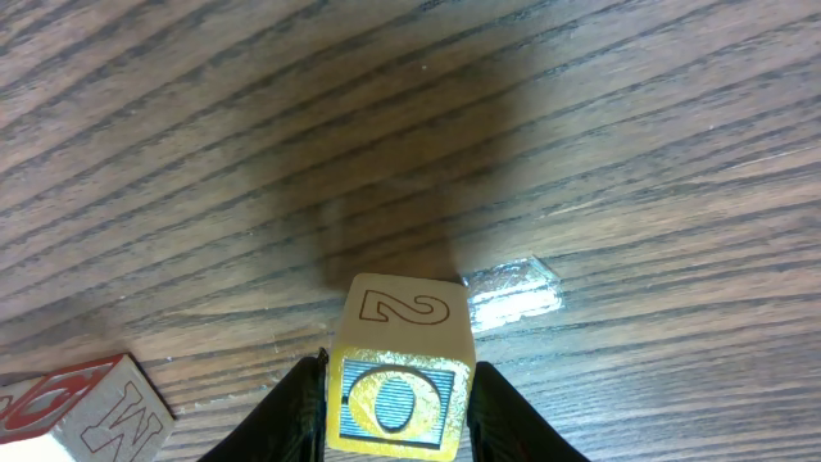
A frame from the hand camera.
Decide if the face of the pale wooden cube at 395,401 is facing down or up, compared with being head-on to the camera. down
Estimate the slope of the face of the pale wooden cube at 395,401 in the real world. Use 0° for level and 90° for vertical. 7 degrees
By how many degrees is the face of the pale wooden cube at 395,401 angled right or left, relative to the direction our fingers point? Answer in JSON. {"direction": "left", "degrees": 3}
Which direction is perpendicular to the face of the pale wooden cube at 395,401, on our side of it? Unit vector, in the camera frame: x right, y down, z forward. [-0.05, 0.28, -0.96]
